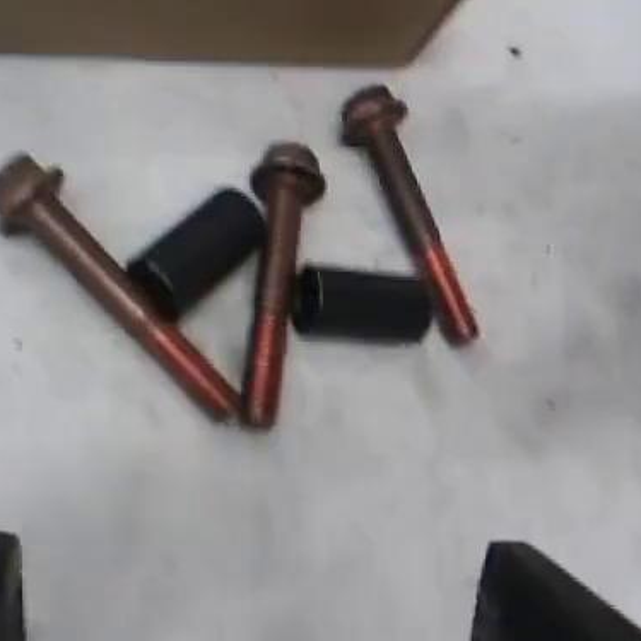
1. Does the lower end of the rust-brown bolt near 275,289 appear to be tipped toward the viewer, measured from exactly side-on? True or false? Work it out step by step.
Ends: lower 257,428; upper 293,143
Axis, upper to lower (right, down, forward): x=-0.09, y=0.90, z=-0.42
Result: true
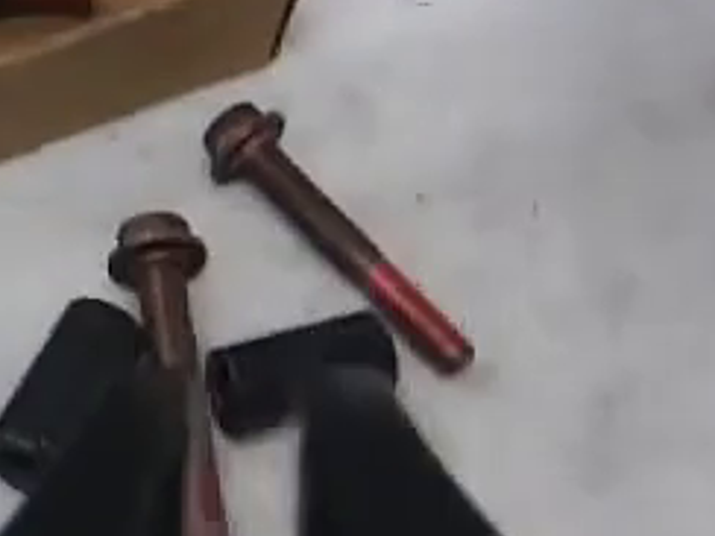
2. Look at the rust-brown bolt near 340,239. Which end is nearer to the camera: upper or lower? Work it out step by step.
Ends: upper 219,117; lower 465,366
Axis, lower to upper (right, down, forward): x=-0.68, y=-0.69, z=0.26
Result: lower
